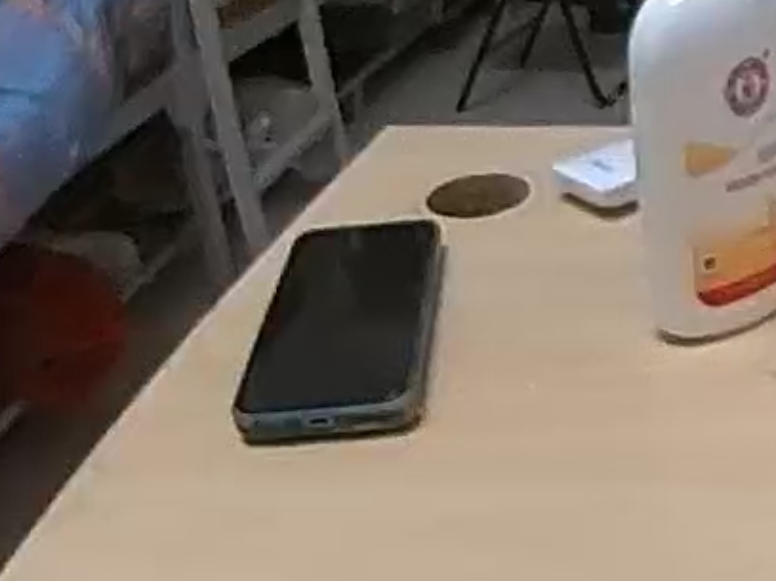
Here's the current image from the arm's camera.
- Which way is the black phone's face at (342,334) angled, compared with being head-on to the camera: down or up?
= up
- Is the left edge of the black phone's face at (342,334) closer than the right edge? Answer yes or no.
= no
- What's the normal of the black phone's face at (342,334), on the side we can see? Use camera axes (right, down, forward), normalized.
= (-0.18, -0.88, -0.44)
